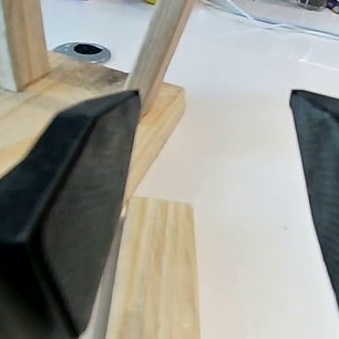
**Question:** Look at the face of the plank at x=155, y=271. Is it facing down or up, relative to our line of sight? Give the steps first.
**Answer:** Normal (right, down, forward): x=0.07, y=-0.74, z=-0.67
Result: up

